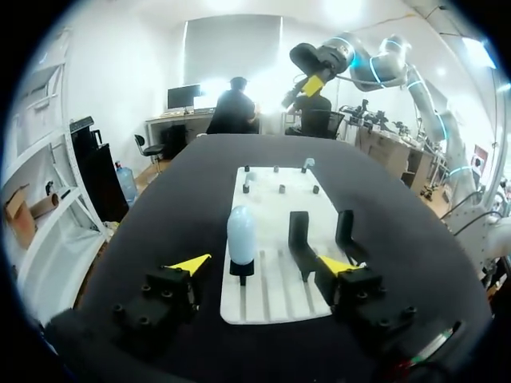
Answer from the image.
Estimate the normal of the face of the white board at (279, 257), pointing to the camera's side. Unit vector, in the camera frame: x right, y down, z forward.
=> (0.02, -0.85, -0.52)
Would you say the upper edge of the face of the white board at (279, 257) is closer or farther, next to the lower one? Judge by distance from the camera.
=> farther
